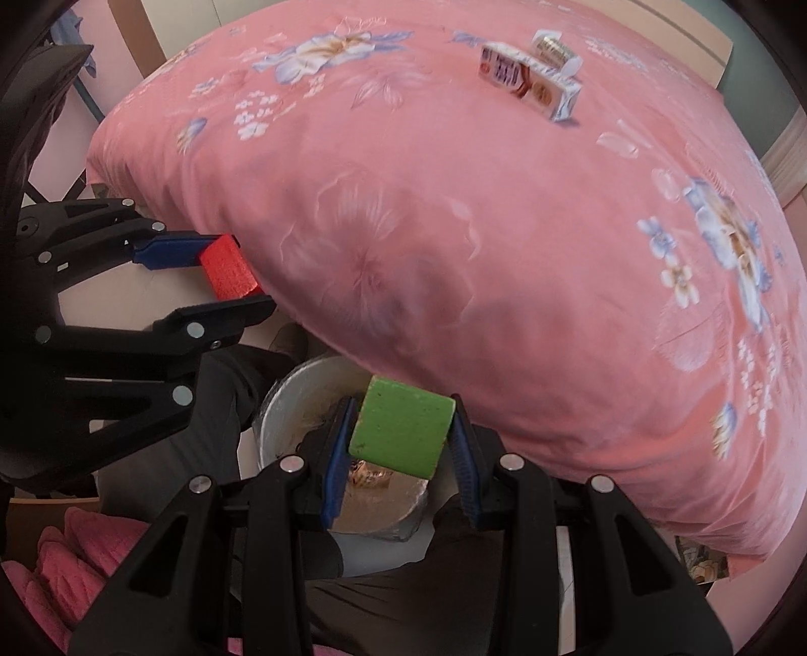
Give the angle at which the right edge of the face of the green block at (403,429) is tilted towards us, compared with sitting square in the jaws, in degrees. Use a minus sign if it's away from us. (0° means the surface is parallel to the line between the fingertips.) 1
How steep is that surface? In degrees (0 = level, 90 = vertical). 5°
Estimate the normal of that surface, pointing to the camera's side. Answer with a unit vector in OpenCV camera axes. [-0.01, -0.24, -0.97]
